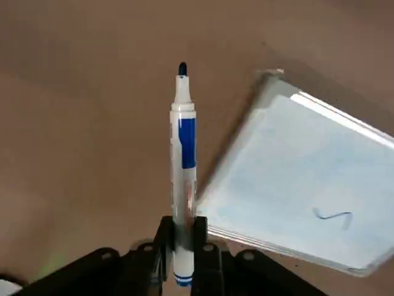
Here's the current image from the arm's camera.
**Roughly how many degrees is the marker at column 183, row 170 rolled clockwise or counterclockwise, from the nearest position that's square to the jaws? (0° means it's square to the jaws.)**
1° clockwise

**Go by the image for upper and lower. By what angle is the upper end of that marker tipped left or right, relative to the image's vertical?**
0°

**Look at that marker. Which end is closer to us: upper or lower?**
The upper end

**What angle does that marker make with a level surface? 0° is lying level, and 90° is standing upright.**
18°

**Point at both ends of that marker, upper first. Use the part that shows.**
column 183, row 62 and column 183, row 285

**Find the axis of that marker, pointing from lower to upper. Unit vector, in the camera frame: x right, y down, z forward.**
x=0.01, y=-0.98, z=-0.19

